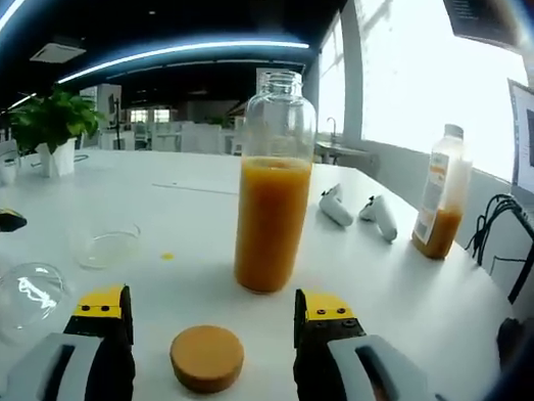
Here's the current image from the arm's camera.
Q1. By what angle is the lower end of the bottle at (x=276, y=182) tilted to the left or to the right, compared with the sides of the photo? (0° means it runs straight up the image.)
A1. 4 deg to the left

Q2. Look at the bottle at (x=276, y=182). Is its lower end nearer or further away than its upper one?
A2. further away

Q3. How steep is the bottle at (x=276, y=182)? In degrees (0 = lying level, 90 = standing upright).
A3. 87 deg

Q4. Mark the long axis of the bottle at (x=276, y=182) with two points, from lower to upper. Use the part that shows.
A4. (x=262, y=292) and (x=279, y=71)

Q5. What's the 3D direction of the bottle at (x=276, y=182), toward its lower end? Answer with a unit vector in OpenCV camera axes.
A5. x=-0.07, y=0.95, z=0.29

